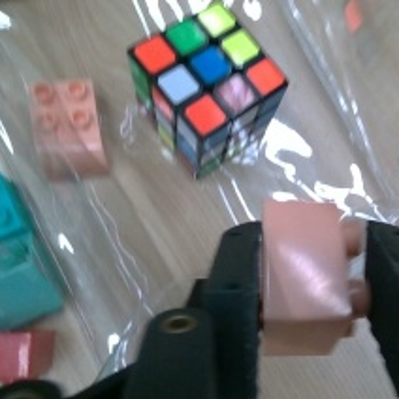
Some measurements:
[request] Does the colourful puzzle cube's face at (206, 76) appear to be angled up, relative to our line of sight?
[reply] Yes.
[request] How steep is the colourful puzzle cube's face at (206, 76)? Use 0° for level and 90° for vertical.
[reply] 0 degrees.
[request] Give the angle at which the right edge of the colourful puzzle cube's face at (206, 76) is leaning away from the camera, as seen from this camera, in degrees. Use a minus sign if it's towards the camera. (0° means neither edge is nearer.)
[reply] 5
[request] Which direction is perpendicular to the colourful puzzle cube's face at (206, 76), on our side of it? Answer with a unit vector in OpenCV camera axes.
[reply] x=0.04, y=-0.26, z=-0.96
